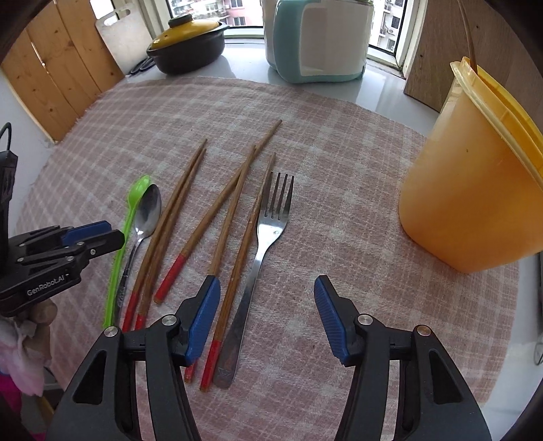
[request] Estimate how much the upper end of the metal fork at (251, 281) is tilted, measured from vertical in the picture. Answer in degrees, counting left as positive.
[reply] -17
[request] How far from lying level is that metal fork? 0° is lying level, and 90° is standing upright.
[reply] 0 deg
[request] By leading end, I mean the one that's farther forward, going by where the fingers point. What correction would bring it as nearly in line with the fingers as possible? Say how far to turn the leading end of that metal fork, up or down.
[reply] turn it 54 deg down
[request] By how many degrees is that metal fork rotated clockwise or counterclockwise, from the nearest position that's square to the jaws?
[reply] 20 deg clockwise
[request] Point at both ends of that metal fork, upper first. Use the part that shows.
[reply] (284, 173) and (218, 386)
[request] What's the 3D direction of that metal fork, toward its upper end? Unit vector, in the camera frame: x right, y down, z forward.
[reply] x=0.27, y=-0.89, z=0.37
